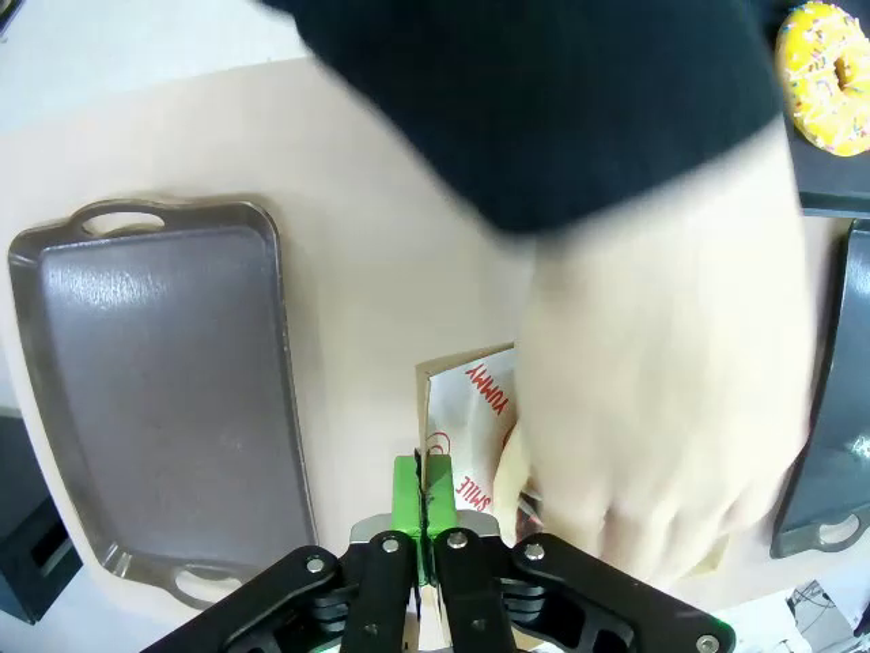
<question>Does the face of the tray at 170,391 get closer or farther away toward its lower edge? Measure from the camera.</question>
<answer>farther away</answer>
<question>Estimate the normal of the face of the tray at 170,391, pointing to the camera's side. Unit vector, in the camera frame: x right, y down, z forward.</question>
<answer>(0.00, 0.28, -0.96)</answer>
